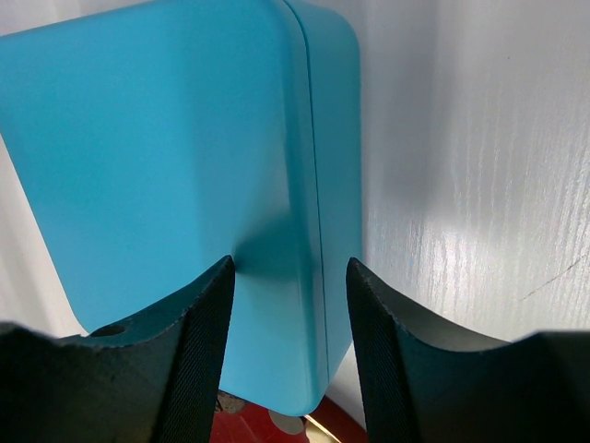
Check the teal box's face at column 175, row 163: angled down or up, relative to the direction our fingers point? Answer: Up.
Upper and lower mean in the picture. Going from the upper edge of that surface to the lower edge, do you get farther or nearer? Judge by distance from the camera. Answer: Farther.
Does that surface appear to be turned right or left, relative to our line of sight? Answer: Left.
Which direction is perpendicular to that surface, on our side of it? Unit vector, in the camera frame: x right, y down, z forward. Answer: x=-0.45, y=0.36, z=-0.82
